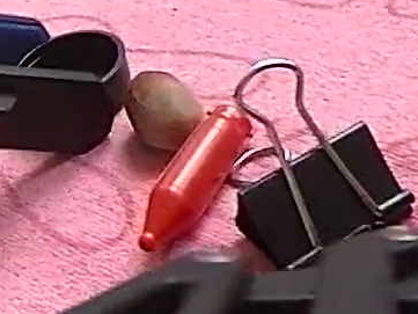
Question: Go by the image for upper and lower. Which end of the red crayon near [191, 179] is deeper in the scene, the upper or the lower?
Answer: Upper

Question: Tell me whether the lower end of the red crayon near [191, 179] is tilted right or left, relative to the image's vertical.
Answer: Left

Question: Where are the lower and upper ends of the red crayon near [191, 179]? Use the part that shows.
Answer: [145, 251] and [240, 108]

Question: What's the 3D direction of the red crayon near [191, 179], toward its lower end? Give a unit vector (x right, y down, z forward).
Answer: (-0.48, 0.67, -0.57)

